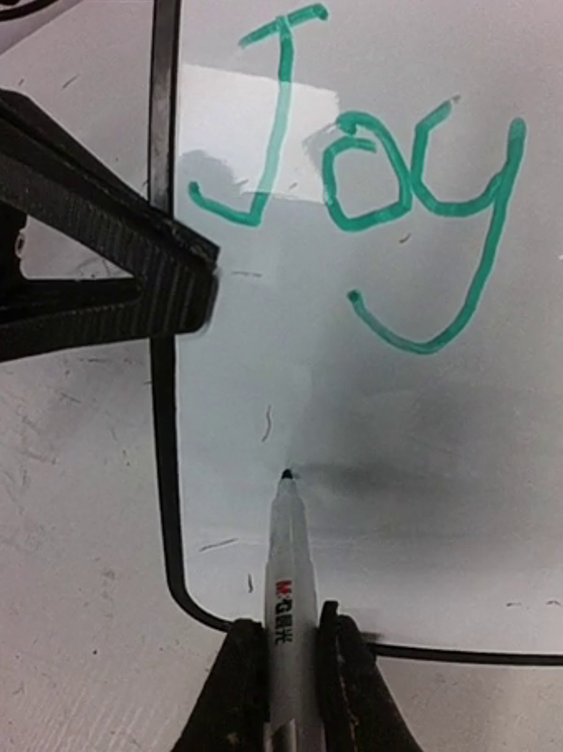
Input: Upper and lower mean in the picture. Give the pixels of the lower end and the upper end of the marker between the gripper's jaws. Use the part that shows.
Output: x=294, y=751 and x=286, y=471
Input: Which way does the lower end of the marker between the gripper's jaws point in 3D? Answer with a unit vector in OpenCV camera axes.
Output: (0.00, 0.33, -0.95)
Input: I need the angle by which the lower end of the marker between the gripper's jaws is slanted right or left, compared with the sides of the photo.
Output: Right by 2 deg
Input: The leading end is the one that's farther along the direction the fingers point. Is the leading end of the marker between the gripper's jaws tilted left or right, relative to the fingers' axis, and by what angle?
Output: Left by 1 deg
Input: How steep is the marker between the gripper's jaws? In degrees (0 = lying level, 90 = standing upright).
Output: 39 deg
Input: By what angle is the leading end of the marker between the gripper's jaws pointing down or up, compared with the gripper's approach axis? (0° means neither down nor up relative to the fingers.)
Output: Down by 9 deg
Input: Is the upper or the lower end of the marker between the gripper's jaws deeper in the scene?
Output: Upper
